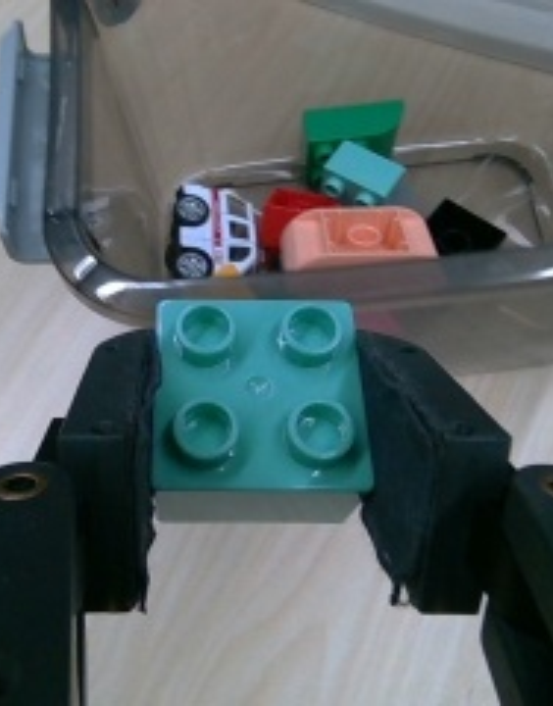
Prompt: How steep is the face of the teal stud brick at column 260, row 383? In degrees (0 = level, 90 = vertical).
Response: 13 degrees

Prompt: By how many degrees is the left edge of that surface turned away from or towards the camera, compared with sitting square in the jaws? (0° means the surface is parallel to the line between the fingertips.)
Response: towards the camera by 1 degree

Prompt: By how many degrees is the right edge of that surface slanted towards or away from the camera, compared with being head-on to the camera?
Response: away from the camera by 6 degrees

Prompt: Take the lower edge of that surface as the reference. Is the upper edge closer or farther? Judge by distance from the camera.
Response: farther

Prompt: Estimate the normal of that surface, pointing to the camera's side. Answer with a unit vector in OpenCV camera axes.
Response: [0.12, -0.54, -0.83]

